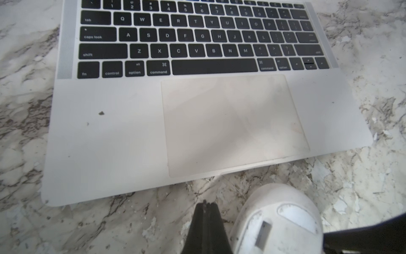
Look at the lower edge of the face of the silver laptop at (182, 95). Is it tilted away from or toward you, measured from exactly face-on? Toward me
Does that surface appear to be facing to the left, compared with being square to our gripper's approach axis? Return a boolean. False
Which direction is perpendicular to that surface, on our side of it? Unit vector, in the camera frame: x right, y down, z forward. (0.16, -0.28, -0.95)
